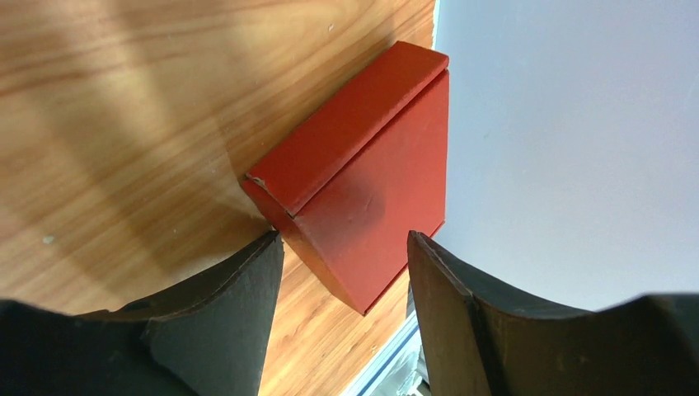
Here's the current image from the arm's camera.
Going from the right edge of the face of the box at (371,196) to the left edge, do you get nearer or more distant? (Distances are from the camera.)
Nearer.

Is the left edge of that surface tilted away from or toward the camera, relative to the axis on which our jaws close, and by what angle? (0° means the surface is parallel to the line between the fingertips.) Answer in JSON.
{"direction": "toward", "degrees": 43}

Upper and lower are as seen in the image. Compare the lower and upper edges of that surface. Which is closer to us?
Upper.

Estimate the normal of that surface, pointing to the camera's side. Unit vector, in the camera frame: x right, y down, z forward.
x=0.68, y=0.44, z=-0.58

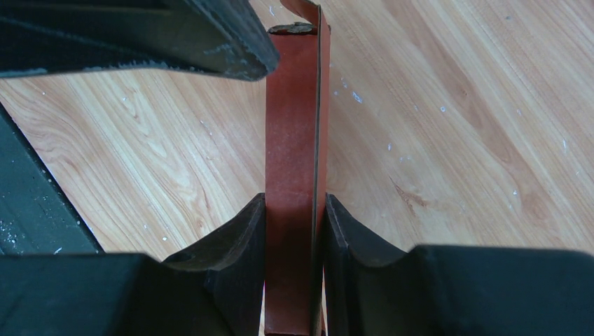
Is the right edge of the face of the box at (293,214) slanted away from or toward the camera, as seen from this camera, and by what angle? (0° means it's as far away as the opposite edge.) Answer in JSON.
{"direction": "toward", "degrees": 10}

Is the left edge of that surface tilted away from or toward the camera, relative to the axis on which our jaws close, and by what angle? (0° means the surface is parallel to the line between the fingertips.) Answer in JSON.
{"direction": "away", "degrees": 9}

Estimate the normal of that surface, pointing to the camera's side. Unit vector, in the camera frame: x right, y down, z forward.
x=-0.15, y=0.06, z=-0.99

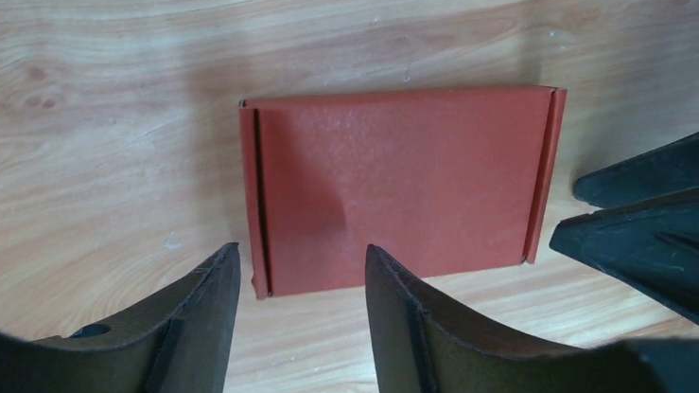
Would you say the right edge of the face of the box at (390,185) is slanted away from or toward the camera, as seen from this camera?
Away.

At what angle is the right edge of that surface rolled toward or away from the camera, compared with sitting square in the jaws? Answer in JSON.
{"direction": "away", "degrees": 9}

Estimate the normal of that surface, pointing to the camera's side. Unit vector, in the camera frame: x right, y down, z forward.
x=0.27, y=0.34, z=-0.90

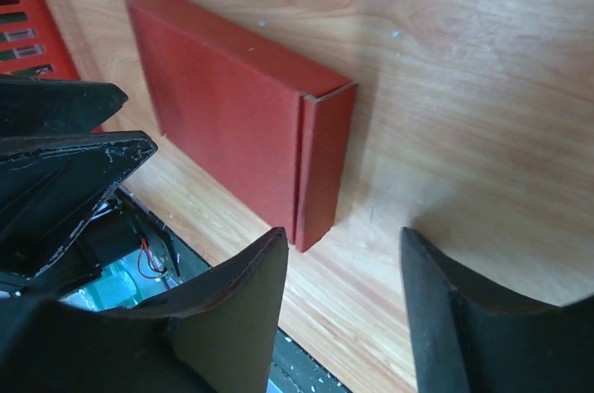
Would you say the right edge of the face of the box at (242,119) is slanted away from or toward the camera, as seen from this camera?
Toward.

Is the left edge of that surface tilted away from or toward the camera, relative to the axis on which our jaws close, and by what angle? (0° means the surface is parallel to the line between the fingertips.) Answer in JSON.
{"direction": "away", "degrees": 40}

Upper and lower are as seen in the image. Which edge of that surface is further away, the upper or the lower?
Lower.

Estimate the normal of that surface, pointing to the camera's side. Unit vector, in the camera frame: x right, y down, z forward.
x=-0.72, y=0.45, z=-0.53

